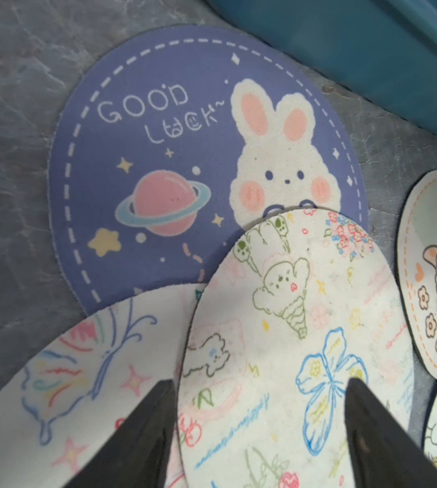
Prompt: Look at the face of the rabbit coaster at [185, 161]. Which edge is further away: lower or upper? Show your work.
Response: Normal (right, down, forward): x=0.38, y=-0.08, z=-0.92
Result: Upper.

